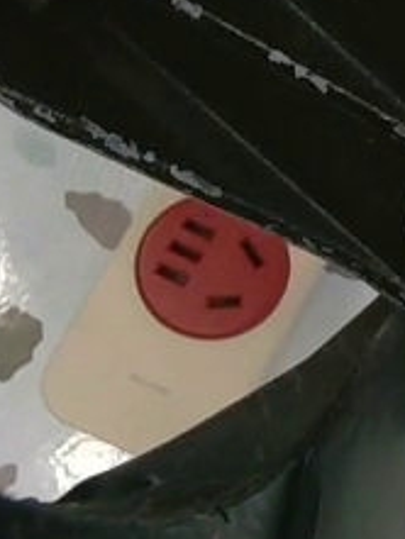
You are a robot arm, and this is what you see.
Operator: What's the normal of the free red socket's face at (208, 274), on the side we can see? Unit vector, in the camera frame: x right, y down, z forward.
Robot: (-0.10, -0.07, -0.99)
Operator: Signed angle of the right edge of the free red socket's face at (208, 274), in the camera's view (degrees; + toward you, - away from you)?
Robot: 5
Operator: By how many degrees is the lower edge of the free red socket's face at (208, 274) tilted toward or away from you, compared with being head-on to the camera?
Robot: Toward by 4°
